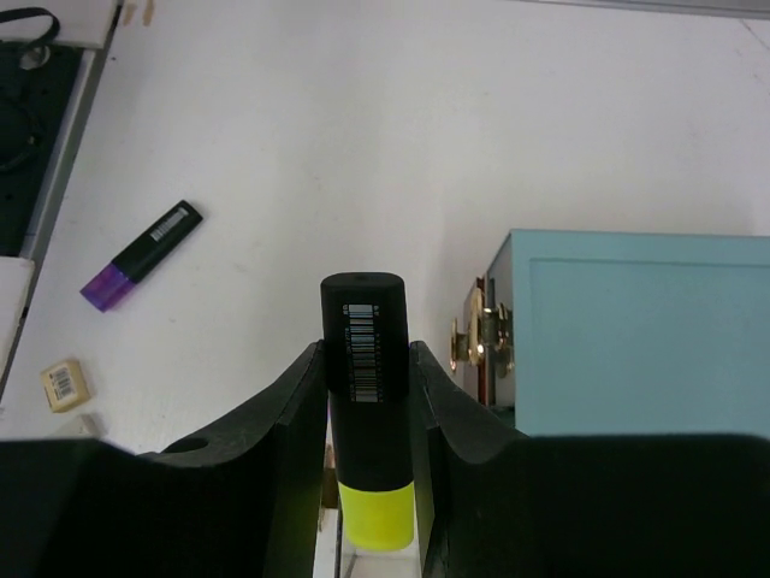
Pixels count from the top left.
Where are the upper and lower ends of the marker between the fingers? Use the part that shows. (359, 272) and (380, 551)
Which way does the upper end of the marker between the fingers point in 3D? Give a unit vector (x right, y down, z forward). x=-0.05, y=-0.93, z=-0.36
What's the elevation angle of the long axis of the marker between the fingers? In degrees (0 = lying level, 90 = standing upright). 37°
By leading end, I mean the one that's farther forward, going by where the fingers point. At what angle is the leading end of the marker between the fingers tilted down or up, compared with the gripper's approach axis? 62° up
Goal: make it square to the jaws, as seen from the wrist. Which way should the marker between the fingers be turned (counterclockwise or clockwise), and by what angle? turn it 2° clockwise
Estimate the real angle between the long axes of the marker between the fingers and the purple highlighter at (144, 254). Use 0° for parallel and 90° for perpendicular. 57°
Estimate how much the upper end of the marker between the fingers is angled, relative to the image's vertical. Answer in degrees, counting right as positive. -4
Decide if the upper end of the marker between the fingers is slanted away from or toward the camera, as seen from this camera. toward
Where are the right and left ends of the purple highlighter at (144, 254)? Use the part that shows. (194, 209) and (90, 302)
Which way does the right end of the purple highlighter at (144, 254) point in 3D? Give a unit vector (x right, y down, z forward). x=0.66, y=-0.71, z=0.24
